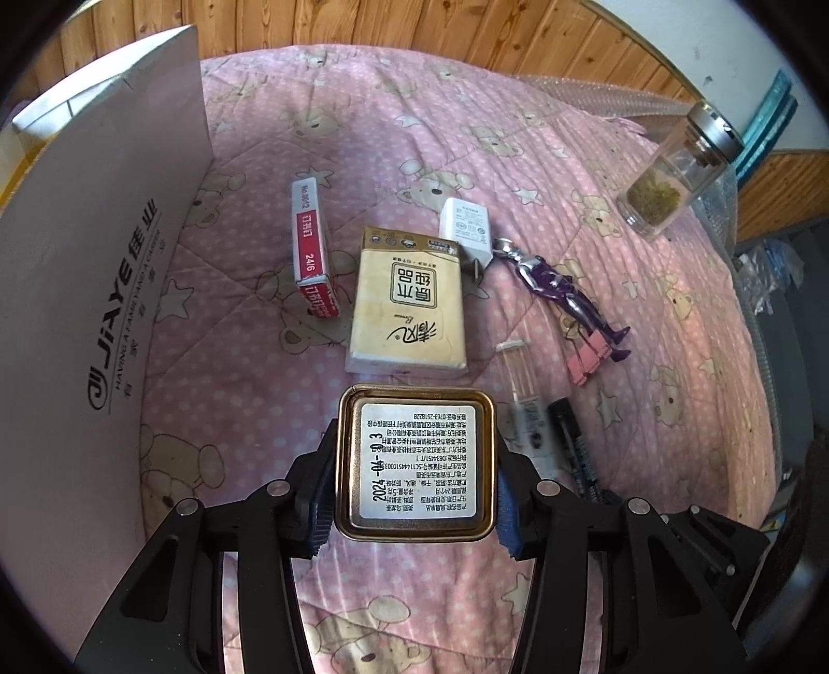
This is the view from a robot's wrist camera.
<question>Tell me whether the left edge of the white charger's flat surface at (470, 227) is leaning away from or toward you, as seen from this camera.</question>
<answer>toward me</answer>
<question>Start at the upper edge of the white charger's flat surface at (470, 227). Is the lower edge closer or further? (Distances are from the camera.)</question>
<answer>closer</answer>
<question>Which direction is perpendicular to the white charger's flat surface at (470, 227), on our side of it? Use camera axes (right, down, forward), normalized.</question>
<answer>(0.20, -0.38, -0.90)</answer>
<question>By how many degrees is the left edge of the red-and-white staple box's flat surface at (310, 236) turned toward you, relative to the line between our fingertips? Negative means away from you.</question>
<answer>0</answer>
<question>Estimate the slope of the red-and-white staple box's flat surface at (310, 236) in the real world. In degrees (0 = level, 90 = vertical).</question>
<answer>12°</answer>
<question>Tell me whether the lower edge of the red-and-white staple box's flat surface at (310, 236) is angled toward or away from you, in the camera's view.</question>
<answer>toward me</answer>
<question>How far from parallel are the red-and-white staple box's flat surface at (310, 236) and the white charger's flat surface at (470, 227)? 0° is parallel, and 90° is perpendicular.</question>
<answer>10°</answer>
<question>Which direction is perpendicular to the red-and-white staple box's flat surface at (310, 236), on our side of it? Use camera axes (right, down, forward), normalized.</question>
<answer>(0.03, -0.37, -0.93)</answer>
